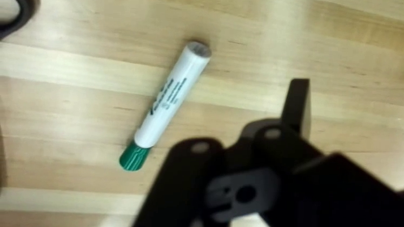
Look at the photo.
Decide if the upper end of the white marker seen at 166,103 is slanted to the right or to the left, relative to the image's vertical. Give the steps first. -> Ends: upper 202,43; lower 126,171
Result: Right.
